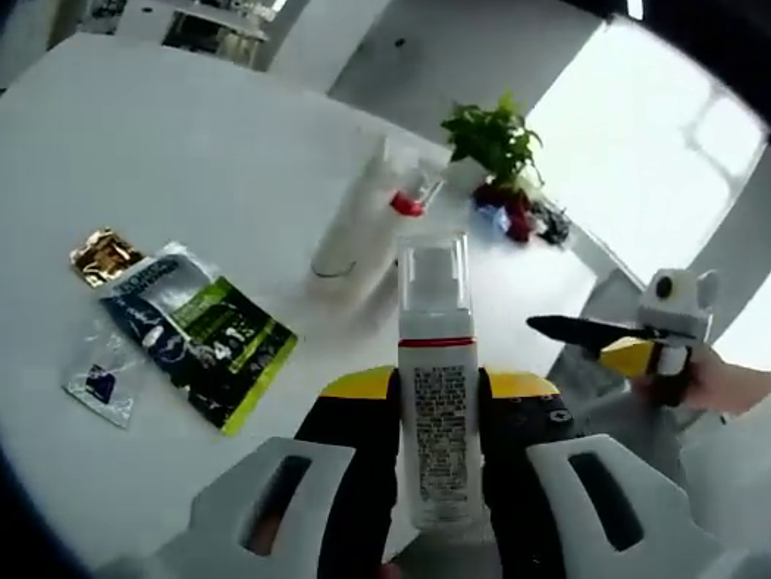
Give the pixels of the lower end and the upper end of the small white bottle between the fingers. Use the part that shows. (444, 529) and (435, 235)
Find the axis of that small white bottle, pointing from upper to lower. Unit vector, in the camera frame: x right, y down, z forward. (0.00, 0.99, -0.13)
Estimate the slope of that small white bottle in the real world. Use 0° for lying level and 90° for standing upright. 35 degrees
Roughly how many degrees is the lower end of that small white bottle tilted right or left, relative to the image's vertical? 2 degrees right
